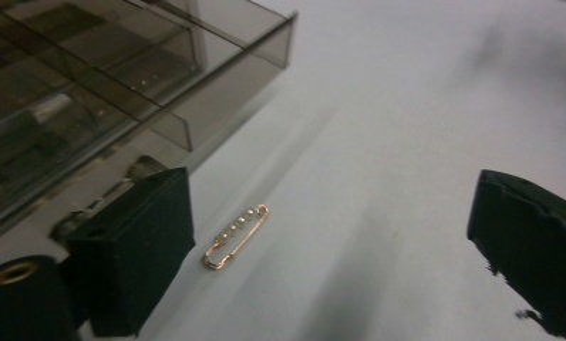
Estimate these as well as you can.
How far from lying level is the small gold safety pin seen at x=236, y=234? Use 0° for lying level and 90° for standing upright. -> 1°
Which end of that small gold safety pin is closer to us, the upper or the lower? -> The lower end
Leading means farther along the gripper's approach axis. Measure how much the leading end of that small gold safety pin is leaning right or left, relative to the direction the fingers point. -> Right by 39°
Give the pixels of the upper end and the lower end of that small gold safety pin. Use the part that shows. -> x=264, y=204 and x=207, y=265
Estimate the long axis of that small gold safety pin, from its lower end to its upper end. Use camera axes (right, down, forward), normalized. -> [0.60, -0.60, 0.52]
